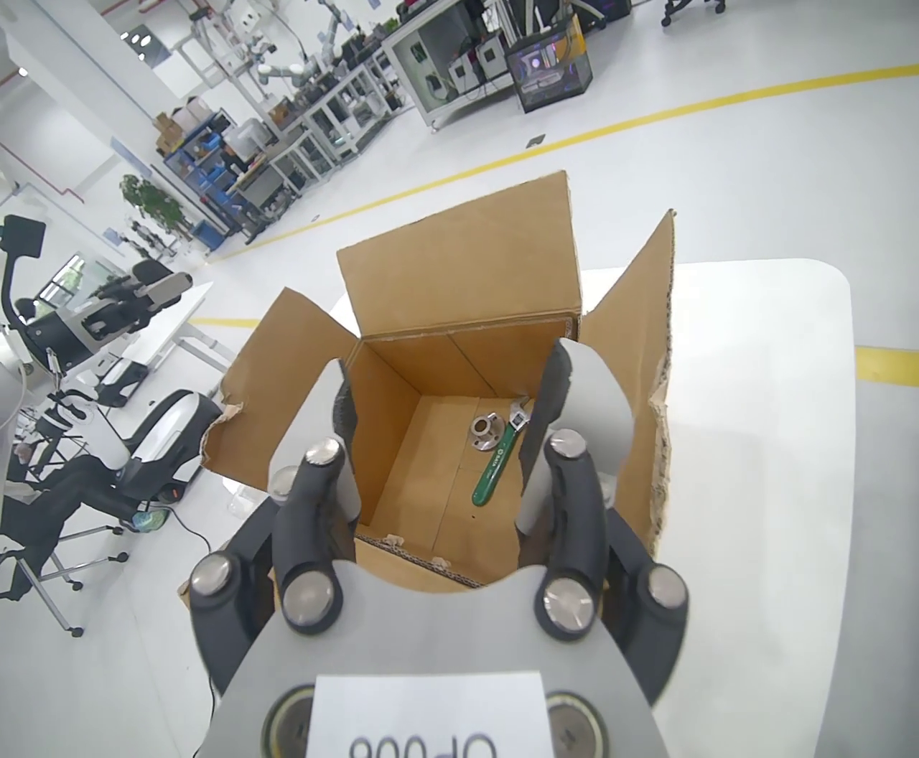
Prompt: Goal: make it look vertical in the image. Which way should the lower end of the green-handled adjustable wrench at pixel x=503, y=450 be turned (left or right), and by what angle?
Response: turn it right by 25°

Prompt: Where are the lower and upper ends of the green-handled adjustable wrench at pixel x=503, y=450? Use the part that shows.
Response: x=476, y=505 and x=527, y=397

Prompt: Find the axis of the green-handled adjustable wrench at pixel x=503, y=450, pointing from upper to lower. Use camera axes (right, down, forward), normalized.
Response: (-0.46, 0.86, -0.23)

